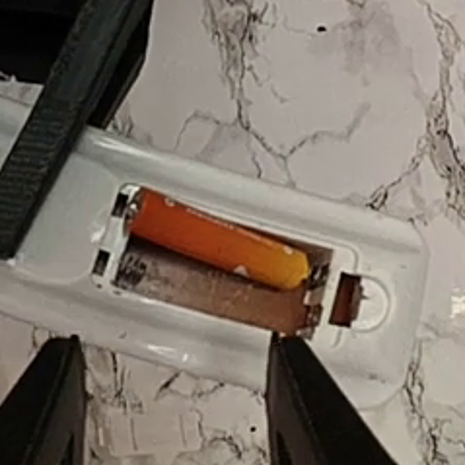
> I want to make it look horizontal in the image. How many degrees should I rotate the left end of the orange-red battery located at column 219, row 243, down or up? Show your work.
Ends: left column 132, row 205; right column 308, row 278
Result: turn it down by 23°
